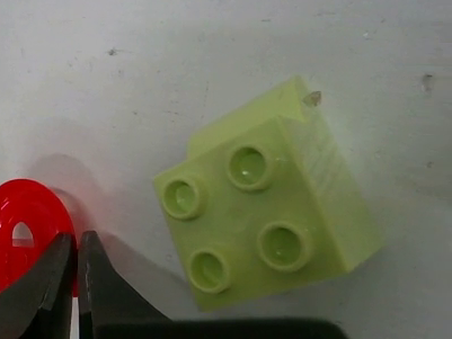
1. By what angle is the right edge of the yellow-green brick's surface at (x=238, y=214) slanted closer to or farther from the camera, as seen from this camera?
22° closer
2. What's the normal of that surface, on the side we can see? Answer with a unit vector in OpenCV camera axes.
x=-0.40, y=-0.02, z=-0.91
